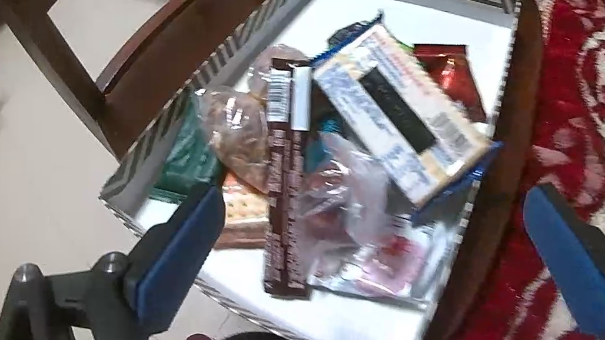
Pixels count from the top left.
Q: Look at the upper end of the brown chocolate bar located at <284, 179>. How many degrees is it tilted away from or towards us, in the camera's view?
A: away by 3 degrees
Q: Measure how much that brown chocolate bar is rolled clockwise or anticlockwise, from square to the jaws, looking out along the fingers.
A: 0 degrees
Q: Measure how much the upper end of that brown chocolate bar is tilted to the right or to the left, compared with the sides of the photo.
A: right by 2 degrees
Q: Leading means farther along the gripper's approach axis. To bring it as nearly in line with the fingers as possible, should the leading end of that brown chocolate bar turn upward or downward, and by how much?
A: turn it down by 56 degrees
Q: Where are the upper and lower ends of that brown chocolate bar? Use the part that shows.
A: <291, 59> and <284, 298>
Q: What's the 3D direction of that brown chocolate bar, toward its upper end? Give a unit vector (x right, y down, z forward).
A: x=0.04, y=-1.00, z=0.08
